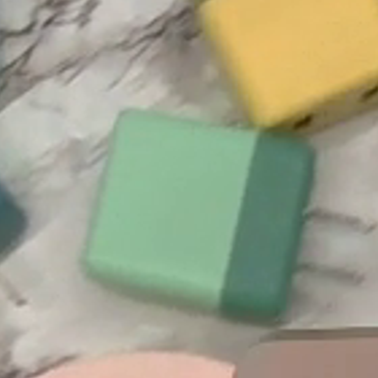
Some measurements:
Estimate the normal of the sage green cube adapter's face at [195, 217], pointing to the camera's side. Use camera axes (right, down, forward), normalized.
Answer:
x=-0.12, y=-0.24, z=-0.96
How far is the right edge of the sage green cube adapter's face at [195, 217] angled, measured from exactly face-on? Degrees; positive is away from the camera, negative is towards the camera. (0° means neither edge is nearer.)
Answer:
-7
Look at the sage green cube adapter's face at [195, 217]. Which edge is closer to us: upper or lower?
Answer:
The lower edge.
